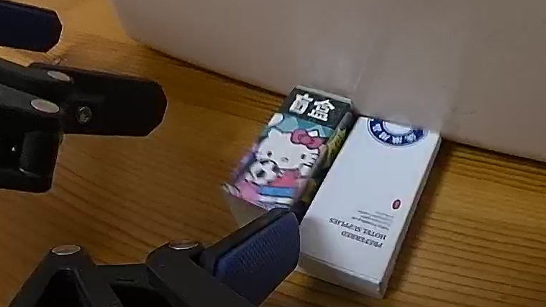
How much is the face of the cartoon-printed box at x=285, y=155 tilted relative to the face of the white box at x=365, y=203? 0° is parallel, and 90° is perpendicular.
4°
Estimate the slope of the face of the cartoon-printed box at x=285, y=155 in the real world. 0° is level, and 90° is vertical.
6°
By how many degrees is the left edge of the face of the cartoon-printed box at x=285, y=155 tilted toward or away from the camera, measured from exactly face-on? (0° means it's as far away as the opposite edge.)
8° away from the camera
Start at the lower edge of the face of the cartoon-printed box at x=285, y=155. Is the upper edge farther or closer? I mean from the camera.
farther
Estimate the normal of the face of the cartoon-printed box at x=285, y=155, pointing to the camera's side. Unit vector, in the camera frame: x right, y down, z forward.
(-0.13, -0.58, -0.80)
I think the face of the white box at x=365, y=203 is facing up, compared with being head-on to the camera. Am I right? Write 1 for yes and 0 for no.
1
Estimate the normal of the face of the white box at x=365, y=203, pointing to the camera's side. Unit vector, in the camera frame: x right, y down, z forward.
(-0.19, -0.61, -0.77)
